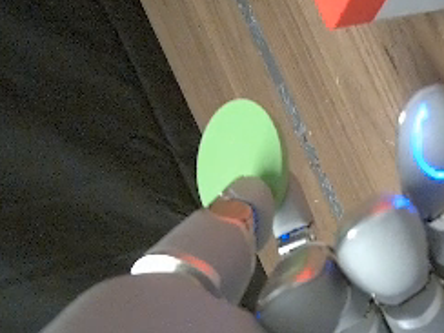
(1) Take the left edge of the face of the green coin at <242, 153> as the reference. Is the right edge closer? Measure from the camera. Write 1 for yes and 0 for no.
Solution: 1
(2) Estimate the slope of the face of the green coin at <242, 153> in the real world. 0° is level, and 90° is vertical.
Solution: 40°
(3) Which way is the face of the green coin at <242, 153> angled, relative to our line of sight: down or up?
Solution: up
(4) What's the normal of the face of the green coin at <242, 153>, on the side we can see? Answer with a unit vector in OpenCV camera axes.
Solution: (-0.64, -0.13, -0.76)
